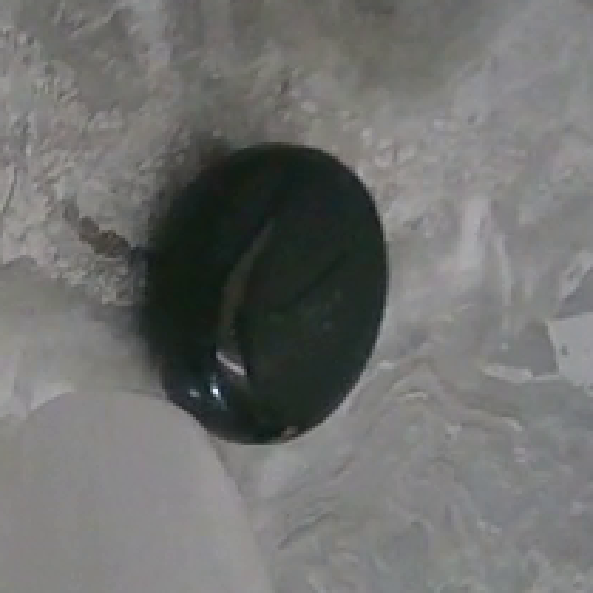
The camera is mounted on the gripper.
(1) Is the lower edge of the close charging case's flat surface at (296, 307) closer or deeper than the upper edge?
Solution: deeper
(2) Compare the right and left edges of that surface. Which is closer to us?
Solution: left
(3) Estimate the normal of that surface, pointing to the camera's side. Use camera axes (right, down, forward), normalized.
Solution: (0.74, 0.15, -0.65)
